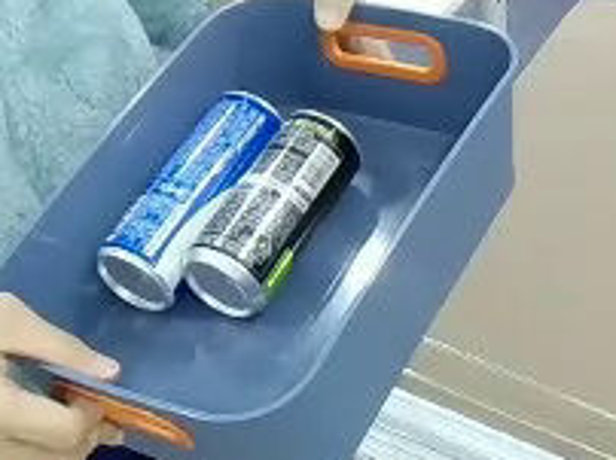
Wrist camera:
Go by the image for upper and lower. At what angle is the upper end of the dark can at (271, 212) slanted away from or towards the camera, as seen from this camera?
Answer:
Away by 32°.
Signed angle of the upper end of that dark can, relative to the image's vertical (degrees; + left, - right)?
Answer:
-35
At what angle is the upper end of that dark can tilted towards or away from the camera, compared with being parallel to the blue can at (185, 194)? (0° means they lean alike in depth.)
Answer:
Away by 2°.
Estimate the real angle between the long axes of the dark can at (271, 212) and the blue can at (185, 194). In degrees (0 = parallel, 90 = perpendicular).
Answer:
2°.
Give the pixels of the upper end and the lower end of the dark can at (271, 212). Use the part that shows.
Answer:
(337, 121) and (207, 304)
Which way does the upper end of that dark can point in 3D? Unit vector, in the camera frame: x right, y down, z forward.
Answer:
(0.47, -0.71, 0.52)
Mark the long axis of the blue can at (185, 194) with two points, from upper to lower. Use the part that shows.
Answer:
(258, 96) and (116, 295)
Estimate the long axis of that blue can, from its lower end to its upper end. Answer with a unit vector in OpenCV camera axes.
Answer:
(0.47, -0.73, 0.49)
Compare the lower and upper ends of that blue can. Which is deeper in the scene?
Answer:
Upper.
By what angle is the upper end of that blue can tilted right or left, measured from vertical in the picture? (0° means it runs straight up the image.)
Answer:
Right by 36°.
